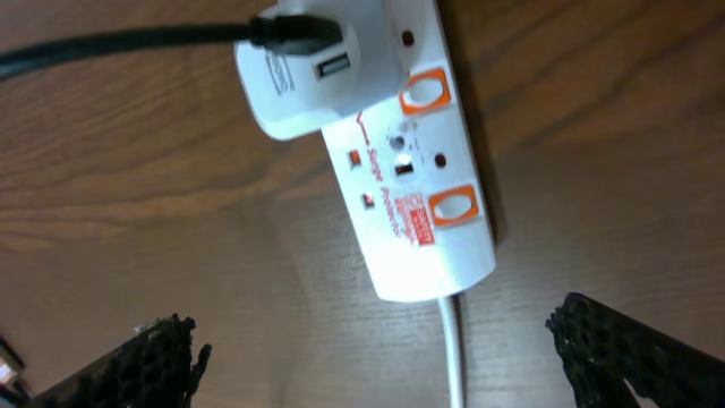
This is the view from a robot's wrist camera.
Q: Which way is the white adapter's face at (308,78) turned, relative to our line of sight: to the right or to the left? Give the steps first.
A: Normal (right, down, forward): x=-0.29, y=0.38, z=-0.88
Result: To the left
